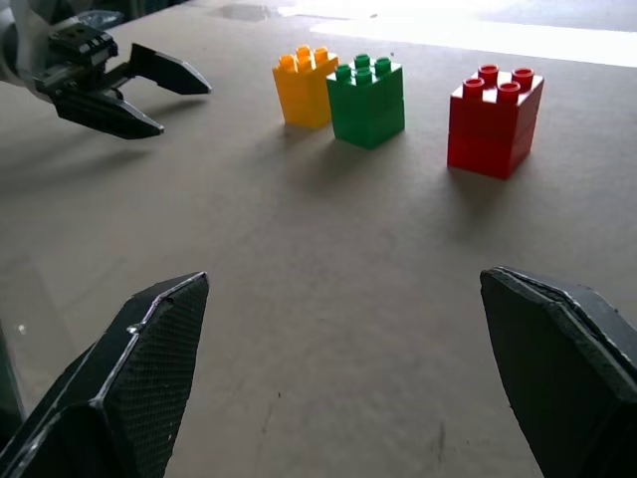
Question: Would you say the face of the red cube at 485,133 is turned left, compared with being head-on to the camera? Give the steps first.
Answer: Normal (right, down, forward): x=-0.62, y=0.56, z=-0.55
Result: Yes.

